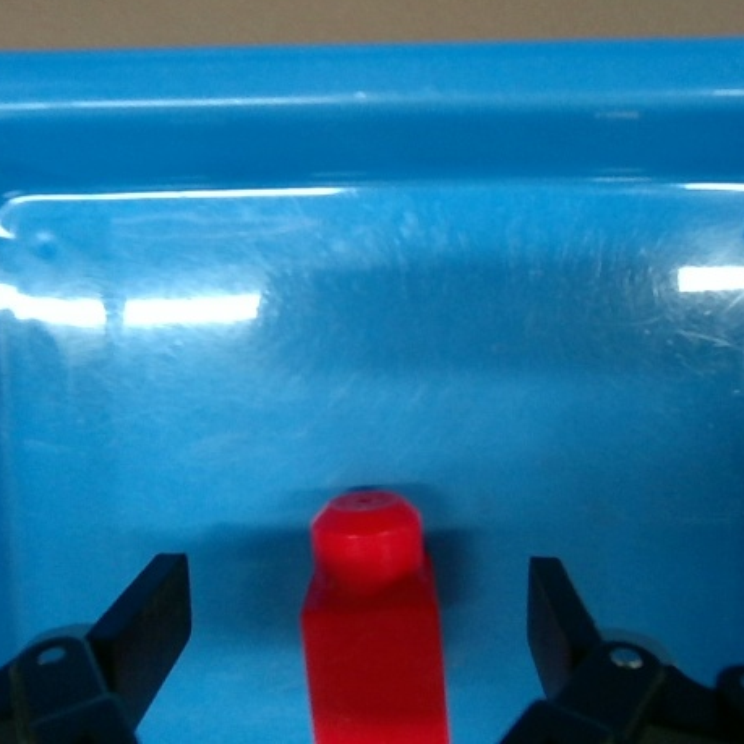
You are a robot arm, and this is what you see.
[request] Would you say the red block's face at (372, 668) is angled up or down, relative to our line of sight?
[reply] Down
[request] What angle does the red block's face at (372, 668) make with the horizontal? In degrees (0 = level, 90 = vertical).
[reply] 1°
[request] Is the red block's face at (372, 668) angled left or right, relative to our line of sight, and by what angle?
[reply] Left by 3°
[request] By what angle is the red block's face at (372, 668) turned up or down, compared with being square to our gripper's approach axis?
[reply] 0°
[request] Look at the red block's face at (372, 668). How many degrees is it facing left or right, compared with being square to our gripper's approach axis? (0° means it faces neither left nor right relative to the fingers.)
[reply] 0°
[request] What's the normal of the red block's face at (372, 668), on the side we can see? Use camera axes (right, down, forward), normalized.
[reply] x=-0.05, y=0.11, z=-0.99
